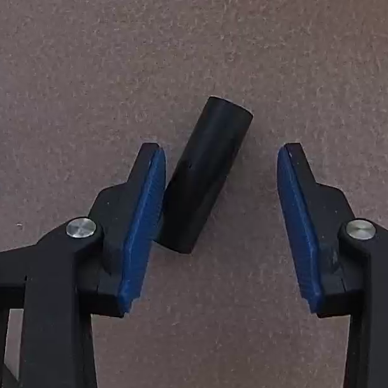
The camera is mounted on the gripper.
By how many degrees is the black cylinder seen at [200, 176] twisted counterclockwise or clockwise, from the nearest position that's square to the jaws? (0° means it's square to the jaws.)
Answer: 25° clockwise
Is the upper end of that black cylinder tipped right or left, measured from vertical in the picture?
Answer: right
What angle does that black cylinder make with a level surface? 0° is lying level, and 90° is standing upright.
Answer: 4°
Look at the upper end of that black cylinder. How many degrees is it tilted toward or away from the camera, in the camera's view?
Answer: 3° toward
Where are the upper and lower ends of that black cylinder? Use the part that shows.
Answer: [231, 102] and [169, 249]
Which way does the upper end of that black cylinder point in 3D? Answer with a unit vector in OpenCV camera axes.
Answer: x=0.39, y=-0.92, z=-0.10
